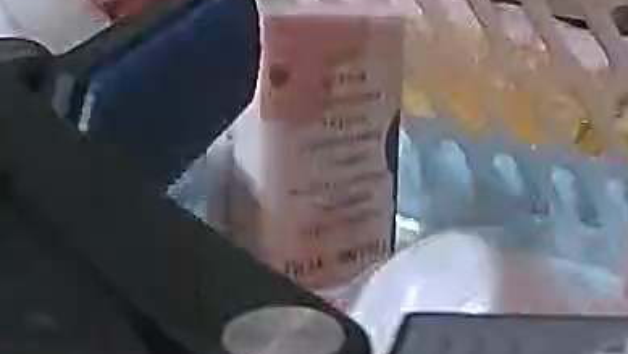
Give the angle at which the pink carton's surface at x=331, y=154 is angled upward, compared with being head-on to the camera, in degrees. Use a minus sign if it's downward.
-15

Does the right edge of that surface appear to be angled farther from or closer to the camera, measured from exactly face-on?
Farther.

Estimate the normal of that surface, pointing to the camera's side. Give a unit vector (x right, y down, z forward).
(0.63, 0.21, -0.75)

